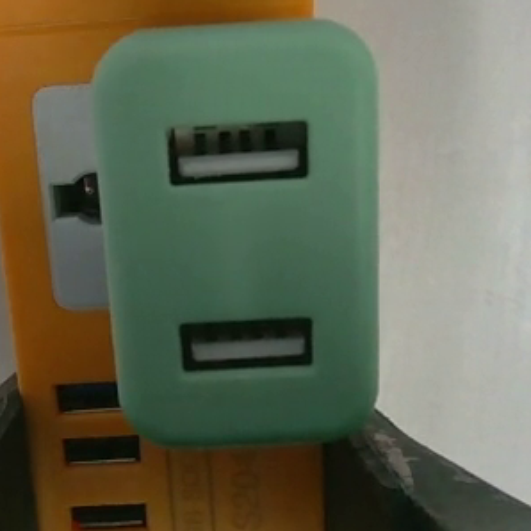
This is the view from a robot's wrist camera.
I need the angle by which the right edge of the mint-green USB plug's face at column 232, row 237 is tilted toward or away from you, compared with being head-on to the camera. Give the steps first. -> Normal (right, down, forward): [0.10, 0.25, -0.96]
Result: Away from me by 3°
